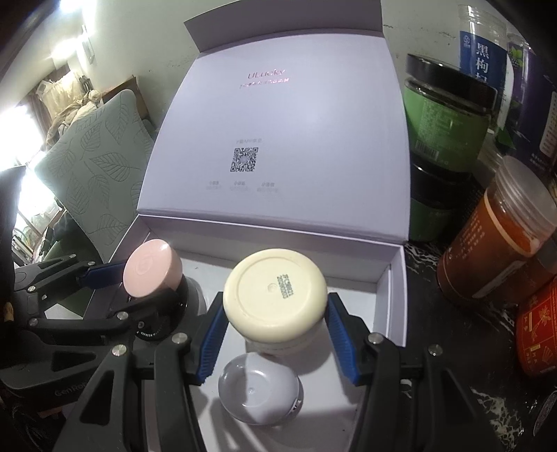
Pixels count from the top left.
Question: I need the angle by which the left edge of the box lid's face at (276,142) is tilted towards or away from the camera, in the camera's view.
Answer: Away by 19 degrees

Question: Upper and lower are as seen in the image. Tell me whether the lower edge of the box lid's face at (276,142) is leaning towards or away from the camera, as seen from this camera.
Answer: Towards

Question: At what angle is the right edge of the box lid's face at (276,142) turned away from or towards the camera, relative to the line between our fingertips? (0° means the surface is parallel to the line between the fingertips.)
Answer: Towards by 17 degrees

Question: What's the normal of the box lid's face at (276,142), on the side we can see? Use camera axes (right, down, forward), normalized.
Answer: [-0.27, -0.13, -0.95]

